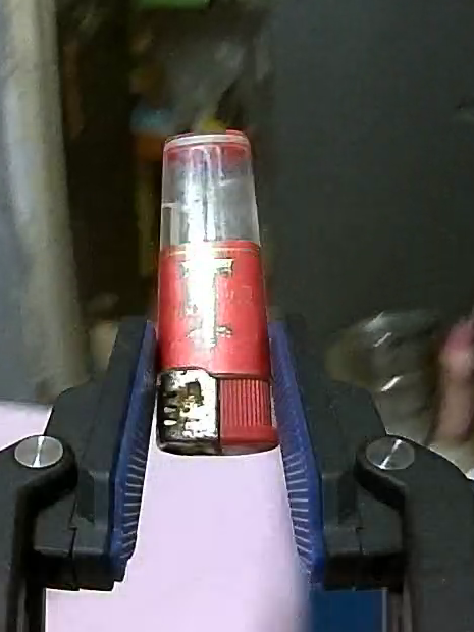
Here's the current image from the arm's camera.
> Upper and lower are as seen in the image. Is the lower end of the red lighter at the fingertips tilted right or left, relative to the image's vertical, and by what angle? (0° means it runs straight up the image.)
Right by 3°
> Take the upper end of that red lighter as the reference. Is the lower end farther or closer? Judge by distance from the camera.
Closer
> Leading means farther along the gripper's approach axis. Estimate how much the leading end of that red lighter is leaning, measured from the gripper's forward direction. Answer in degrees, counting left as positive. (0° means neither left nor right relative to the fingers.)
3
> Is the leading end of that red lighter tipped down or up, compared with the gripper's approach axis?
Up
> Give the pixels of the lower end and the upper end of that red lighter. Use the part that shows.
[220, 455] and [201, 133]
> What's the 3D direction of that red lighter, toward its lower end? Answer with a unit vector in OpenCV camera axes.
(0.07, 0.87, -0.49)
